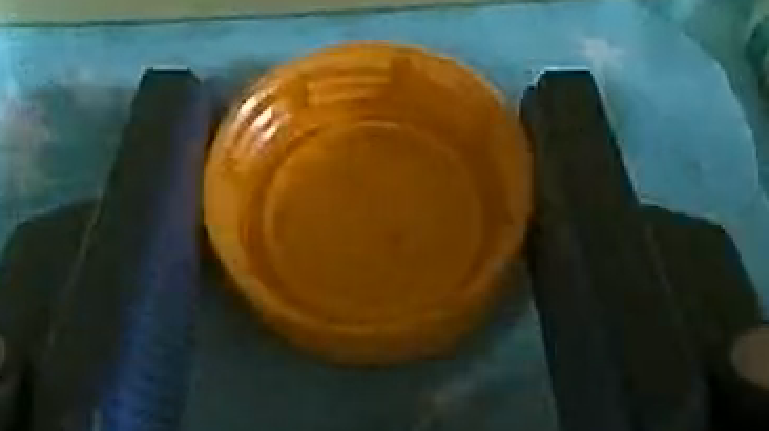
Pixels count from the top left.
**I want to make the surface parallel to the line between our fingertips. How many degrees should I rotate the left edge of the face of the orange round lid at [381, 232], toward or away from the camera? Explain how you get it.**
Normal (right, down, forward): (-0.02, -0.17, -0.98)
Line between the fingertips: (1.00, 0.00, 0.02)
Result: Turn it 2 degrees toward the camera

